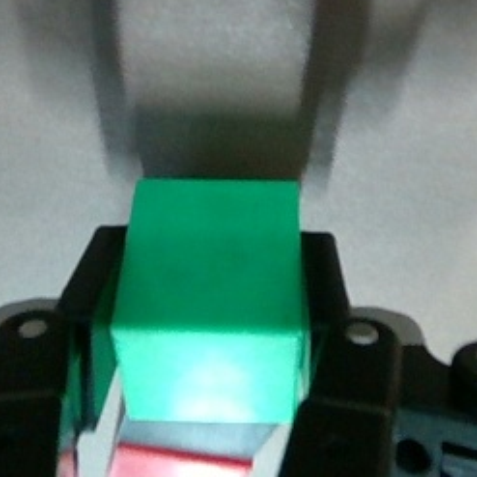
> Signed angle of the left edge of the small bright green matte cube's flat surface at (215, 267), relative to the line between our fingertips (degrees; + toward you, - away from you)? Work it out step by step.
Normal (right, down, forward): [0.03, -0.57, -0.82]
Line between the fingertips: [1.00, -0.01, -0.04]
Result: 4
